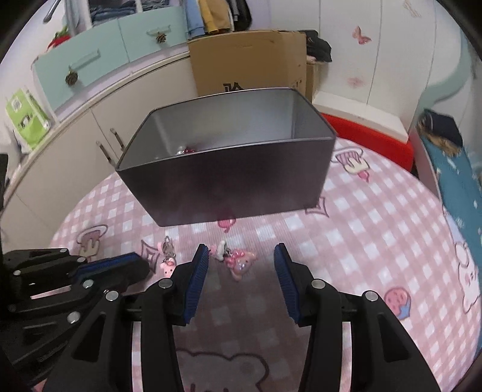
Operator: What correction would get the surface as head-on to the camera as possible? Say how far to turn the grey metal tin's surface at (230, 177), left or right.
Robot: turn it left by 3°
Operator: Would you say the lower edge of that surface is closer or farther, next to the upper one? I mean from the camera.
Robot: farther
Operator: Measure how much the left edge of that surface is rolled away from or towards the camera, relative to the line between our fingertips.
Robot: towards by 5°
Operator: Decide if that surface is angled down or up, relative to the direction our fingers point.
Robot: down
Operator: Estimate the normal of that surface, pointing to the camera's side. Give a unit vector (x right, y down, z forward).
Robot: [0.08, 0.76, -0.64]
